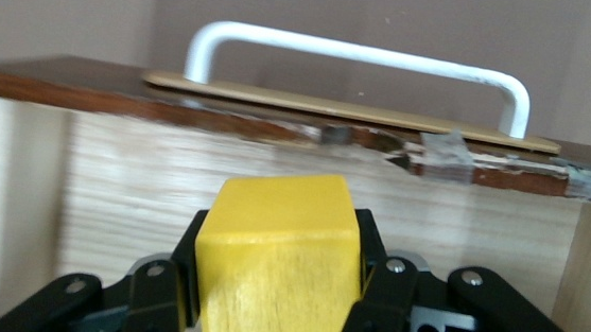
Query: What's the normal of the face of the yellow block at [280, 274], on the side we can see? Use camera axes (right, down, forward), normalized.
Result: x=0.01, y=0.31, z=-0.95
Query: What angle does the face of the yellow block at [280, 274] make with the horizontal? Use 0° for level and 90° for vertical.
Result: 4°
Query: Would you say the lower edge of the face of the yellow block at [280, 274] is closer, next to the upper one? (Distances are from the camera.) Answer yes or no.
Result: No
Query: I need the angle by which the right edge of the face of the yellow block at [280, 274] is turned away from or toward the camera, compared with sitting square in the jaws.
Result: Away from the camera by 2°
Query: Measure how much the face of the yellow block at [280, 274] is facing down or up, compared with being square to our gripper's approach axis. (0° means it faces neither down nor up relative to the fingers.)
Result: 0°
